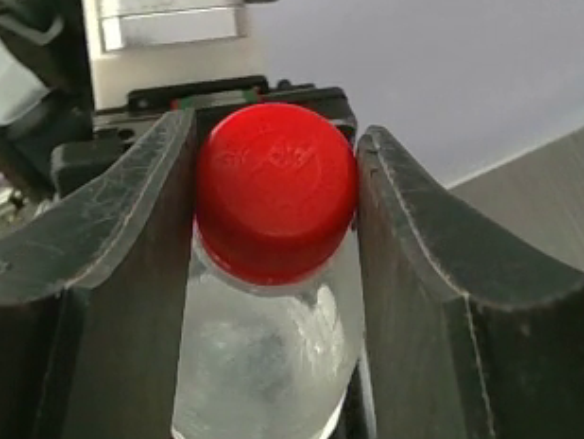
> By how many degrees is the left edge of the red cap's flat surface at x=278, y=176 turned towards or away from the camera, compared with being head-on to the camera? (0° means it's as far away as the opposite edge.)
2 deg towards
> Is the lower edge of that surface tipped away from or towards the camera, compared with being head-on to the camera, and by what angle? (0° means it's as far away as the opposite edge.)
17 deg towards
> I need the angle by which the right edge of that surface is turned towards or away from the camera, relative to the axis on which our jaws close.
2 deg away
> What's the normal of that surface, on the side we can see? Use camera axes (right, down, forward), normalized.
x=0.05, y=-0.24, z=-0.97
